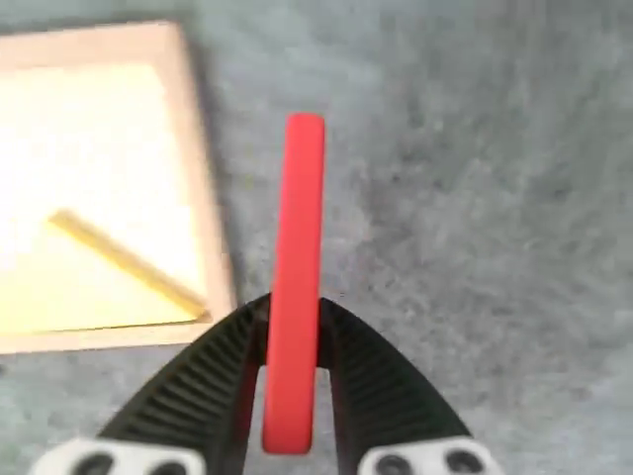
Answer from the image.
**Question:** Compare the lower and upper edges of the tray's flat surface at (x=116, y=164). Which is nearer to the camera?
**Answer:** Upper

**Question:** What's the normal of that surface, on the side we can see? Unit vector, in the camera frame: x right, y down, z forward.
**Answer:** (-0.02, 0.38, -0.93)

